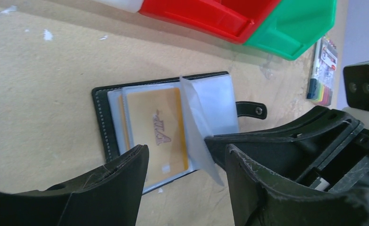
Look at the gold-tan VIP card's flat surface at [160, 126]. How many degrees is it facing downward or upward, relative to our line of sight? 5° downward
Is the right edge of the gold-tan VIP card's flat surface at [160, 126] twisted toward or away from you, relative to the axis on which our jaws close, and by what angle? 34° away from me
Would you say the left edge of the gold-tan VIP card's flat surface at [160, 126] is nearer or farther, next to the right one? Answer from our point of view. Nearer
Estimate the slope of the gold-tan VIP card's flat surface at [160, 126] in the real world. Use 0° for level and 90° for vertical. 7°
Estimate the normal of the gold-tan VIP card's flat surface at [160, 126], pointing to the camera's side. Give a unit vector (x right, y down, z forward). (0.52, 0.02, -0.86)
